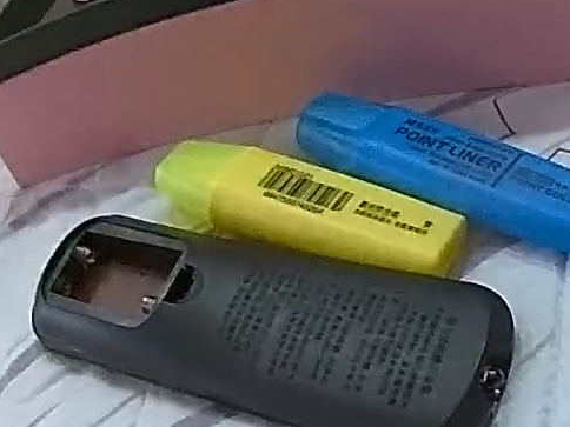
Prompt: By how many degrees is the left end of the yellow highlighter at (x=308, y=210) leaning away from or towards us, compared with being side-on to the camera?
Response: 33° away

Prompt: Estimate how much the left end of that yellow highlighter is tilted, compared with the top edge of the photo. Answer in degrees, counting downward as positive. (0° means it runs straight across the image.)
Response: -15

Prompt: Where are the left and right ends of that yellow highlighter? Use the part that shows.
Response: (x=155, y=170) and (x=464, y=253)

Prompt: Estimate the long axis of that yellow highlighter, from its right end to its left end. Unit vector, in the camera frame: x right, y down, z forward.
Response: x=-0.81, y=-0.23, z=0.54

